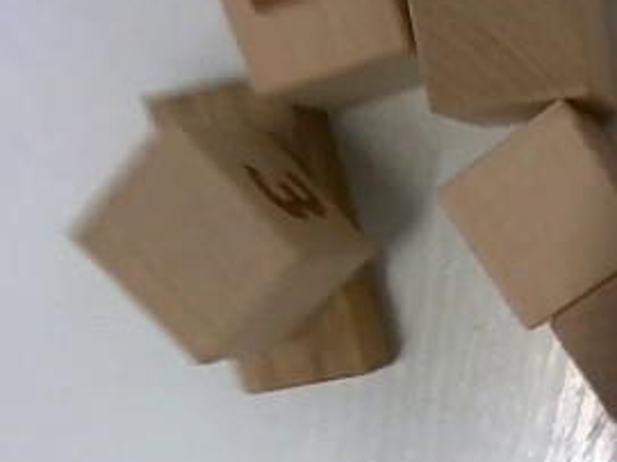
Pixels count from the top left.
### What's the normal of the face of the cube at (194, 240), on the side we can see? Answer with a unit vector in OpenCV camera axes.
(-0.47, 0.02, -0.88)

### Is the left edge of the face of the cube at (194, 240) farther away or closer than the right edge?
farther away

